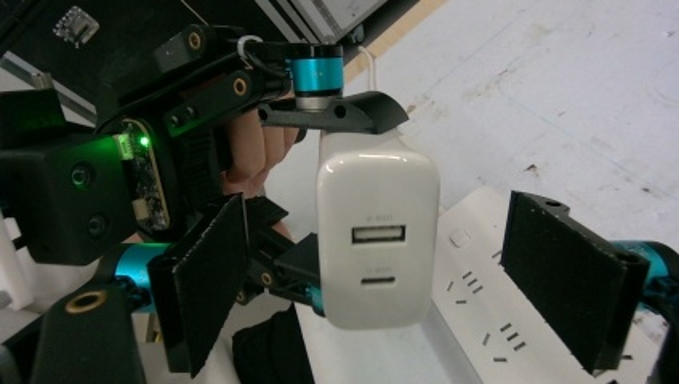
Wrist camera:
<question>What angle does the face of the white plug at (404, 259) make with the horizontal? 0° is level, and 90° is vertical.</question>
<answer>61 deg</answer>
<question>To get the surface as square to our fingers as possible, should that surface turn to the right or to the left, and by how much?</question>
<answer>turn it 2 deg to the right</answer>
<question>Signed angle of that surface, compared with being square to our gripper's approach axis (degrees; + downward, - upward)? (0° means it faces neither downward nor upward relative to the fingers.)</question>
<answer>0</answer>
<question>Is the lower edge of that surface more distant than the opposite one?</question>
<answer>yes</answer>
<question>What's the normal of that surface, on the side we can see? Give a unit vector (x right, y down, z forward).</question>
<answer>(-0.02, 0.30, -0.95)</answer>
